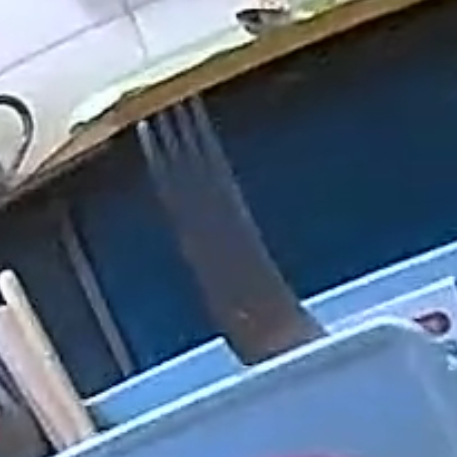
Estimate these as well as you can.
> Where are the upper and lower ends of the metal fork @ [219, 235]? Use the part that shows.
[166, 110] and [275, 360]
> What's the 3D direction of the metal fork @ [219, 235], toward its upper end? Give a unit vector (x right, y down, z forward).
(-0.42, -0.90, -0.10)
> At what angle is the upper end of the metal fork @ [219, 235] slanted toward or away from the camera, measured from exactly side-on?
toward the camera by 6 degrees
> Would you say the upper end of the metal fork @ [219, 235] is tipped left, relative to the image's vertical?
yes
